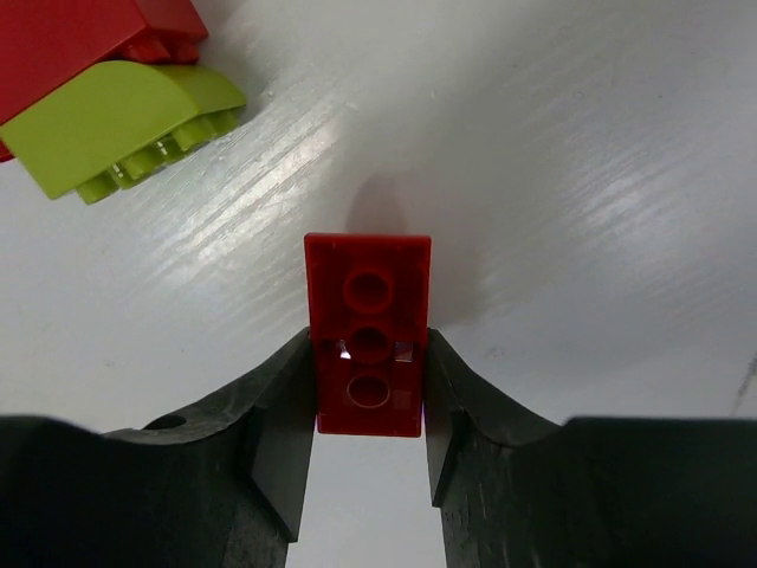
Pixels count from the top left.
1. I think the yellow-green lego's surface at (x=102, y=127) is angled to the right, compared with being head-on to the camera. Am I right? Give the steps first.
Normal (right, down, forward): x=-0.07, y=0.41, z=-0.91
Result: No.
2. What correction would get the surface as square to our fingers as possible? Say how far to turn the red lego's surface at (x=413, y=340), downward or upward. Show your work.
Normal (right, down, forward): x=-0.05, y=0.34, z=-0.94
Fingers: x=0.02, y=-0.77, z=0.64
Result: Turn it down by 30 degrees.
